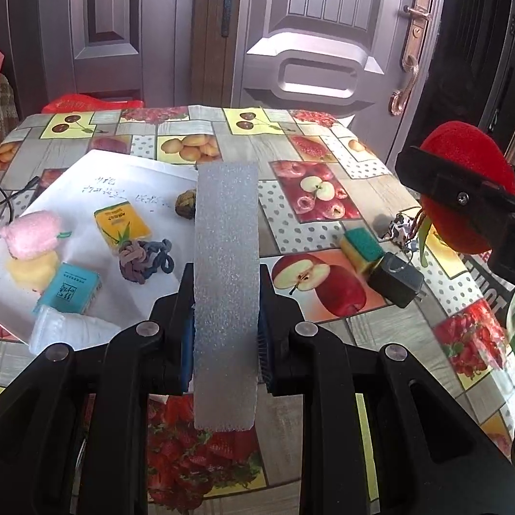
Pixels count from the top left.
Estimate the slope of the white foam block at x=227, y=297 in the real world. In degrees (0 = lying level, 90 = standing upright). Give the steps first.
Ends: upper x=226, y=162; lower x=228, y=430
Axis, lower to upper (right, down, forward): (-0.02, -1.00, -0.02)
Up: (0.18, -0.63, -0.76)
Result: 40°.

